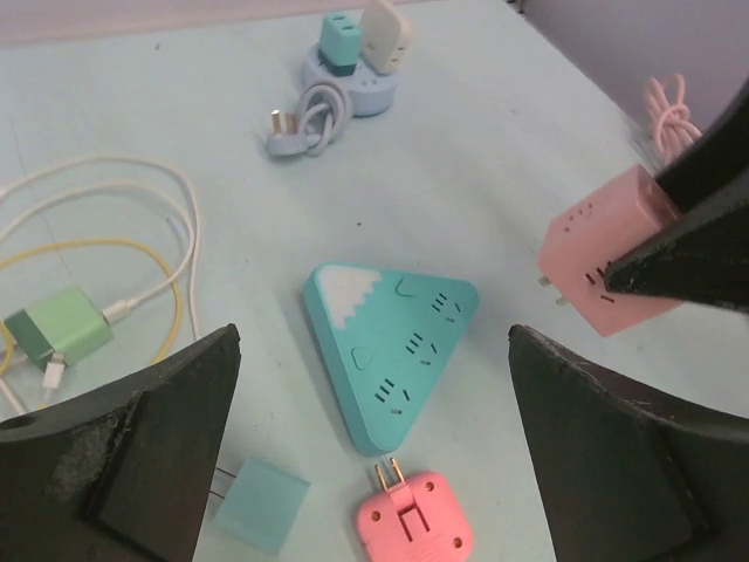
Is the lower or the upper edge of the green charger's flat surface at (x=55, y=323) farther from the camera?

upper

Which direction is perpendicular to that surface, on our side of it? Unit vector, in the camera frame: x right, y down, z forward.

(0.23, -0.53, -0.82)

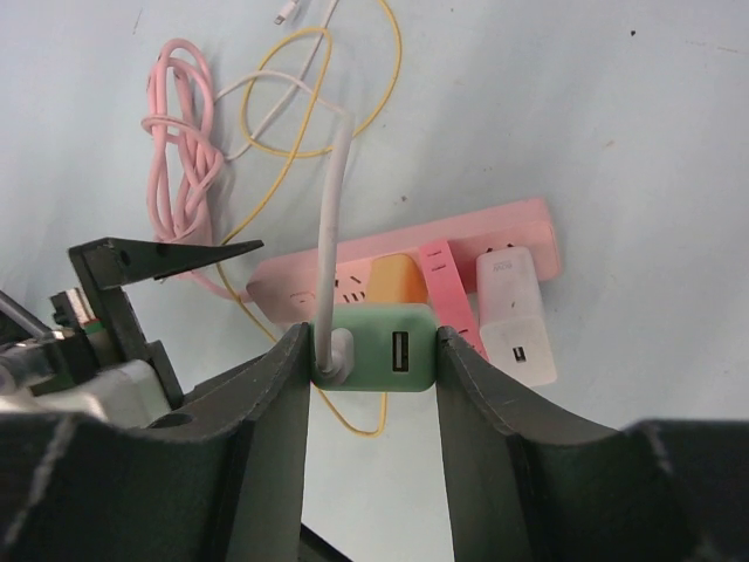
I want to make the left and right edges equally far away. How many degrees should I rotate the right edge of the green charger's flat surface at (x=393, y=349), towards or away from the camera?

turn it 3° towards the camera

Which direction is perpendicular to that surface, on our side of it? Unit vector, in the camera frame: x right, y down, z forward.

(0.01, -0.14, -0.99)

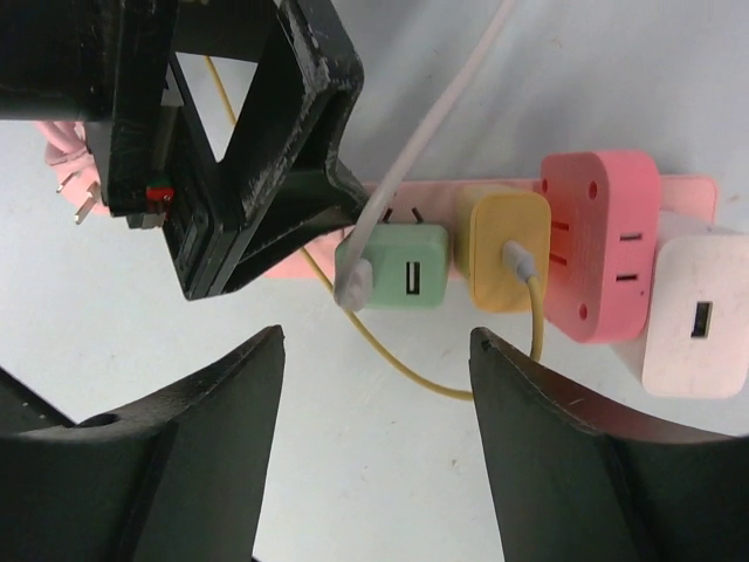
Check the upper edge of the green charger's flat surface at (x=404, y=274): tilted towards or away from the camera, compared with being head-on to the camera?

towards

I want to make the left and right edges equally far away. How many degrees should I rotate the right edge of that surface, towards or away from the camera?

turn it 4° away from the camera

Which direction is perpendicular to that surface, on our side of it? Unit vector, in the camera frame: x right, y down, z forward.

(-0.13, 0.20, -0.97)

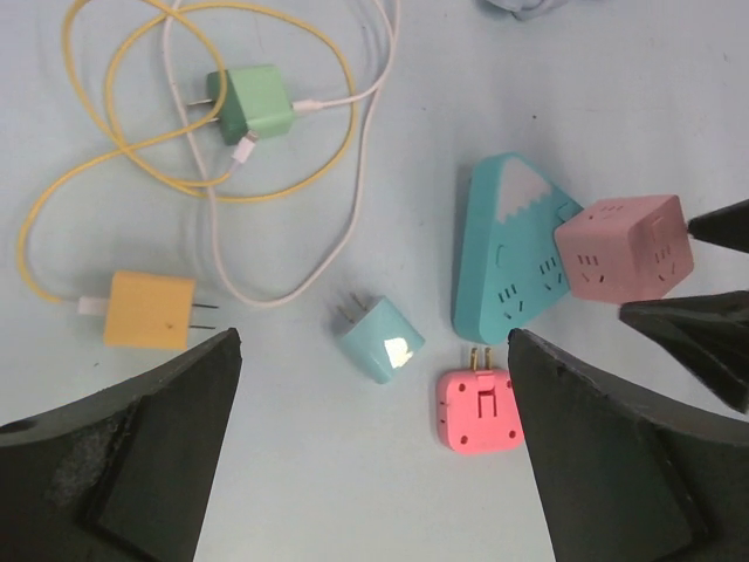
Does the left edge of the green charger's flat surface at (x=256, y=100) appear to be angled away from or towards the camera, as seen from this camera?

towards

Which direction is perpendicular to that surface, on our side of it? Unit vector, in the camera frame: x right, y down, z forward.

(0.37, -0.12, -0.92)

